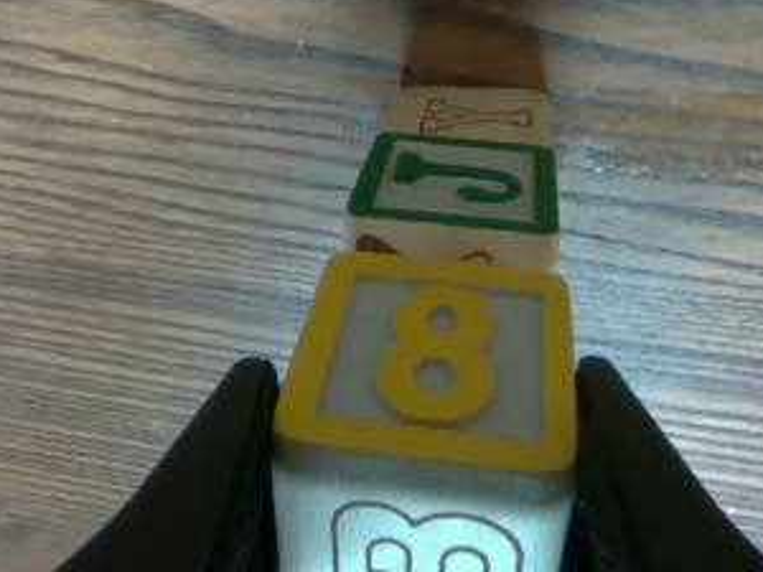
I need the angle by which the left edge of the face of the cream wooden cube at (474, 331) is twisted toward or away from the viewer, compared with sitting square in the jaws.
1 degree toward
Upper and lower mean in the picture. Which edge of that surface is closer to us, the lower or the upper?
lower
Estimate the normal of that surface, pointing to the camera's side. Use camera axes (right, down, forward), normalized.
[0.01, -0.68, -0.74]
